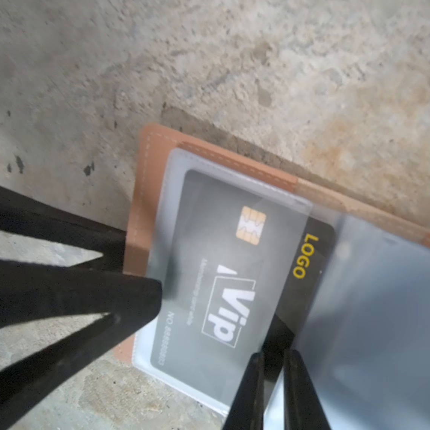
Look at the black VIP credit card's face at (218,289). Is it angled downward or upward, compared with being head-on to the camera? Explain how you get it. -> Normal (right, down, forward): x=-0.45, y=0.17, z=-0.88
Result: Downward.
